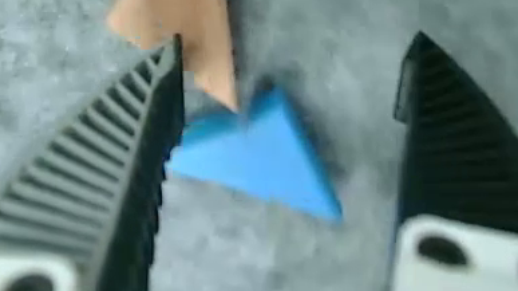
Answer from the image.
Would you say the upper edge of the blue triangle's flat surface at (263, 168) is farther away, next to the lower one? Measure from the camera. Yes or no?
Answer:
no
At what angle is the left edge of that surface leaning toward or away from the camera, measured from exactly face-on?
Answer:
toward by 3°
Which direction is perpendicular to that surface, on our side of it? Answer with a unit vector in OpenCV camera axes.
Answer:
(0.03, 0.65, -0.76)
